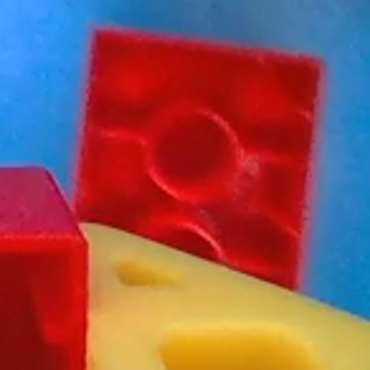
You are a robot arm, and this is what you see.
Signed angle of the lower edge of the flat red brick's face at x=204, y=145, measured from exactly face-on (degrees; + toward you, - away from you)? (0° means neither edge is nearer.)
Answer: -8
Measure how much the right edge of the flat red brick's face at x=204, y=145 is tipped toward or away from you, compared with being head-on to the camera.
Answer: away by 4 degrees
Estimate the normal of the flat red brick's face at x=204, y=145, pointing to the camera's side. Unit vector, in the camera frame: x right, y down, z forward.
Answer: (0.05, 0.17, -0.98)
